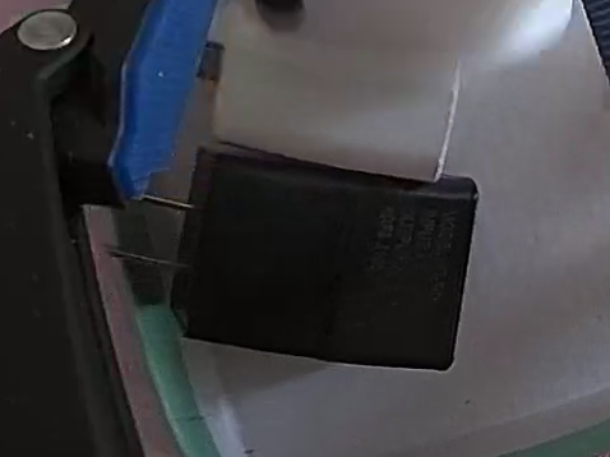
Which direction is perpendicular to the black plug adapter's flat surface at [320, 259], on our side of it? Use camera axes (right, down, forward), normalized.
x=0.11, y=0.17, z=-0.98
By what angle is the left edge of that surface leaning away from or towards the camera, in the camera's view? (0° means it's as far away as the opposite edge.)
8 degrees towards
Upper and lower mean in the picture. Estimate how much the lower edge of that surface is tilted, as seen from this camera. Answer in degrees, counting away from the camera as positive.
12
